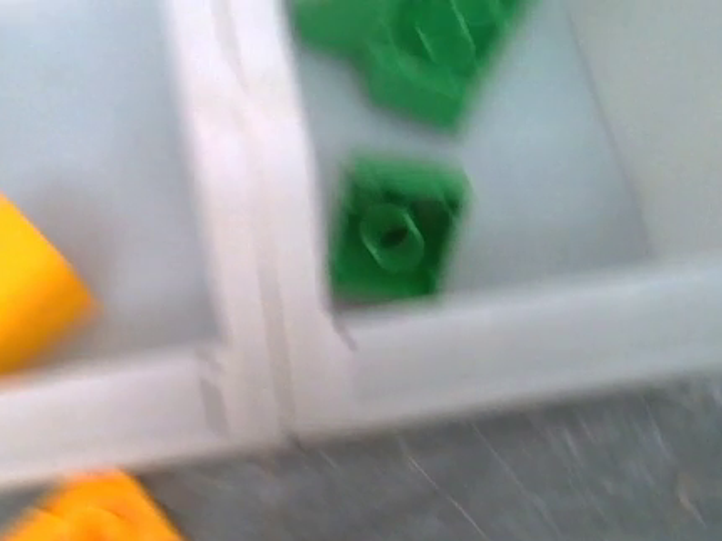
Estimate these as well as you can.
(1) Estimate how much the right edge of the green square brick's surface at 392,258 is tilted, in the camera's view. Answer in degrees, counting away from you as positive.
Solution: 0
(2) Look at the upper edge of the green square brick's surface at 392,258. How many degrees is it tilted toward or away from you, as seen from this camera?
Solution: 4 deg toward
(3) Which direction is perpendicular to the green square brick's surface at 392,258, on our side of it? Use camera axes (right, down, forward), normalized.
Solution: x=-0.05, y=0.08, z=-1.00
